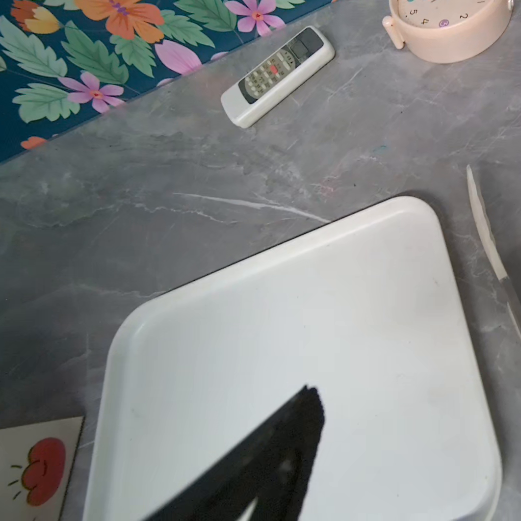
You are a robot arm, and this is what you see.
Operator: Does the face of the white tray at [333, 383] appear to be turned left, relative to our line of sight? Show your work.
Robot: Normal (right, down, forward): (-0.68, -0.27, -0.68)
Result: yes
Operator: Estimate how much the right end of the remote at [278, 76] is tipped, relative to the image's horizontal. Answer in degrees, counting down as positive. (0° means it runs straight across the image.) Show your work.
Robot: Ends: right [325, 37]; left [227, 117]
Result: -39
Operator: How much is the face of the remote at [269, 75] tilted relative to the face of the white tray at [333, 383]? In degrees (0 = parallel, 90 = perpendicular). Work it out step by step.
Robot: Normal (right, down, forward): (-0.69, -0.26, -0.67)
Other normal: (-0.68, -0.27, -0.68)
Result: 1 degree
